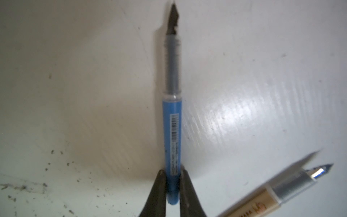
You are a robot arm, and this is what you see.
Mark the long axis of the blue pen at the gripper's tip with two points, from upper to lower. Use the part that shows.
x=172, y=3 and x=173, y=204

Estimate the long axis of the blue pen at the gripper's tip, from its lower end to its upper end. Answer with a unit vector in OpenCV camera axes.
[0.00, -0.97, -0.24]

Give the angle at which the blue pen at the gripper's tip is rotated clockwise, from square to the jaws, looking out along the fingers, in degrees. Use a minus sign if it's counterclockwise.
0

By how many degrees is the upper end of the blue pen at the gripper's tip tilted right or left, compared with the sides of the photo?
0 degrees

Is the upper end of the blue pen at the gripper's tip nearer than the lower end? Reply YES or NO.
YES

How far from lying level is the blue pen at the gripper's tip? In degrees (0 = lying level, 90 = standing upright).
6 degrees

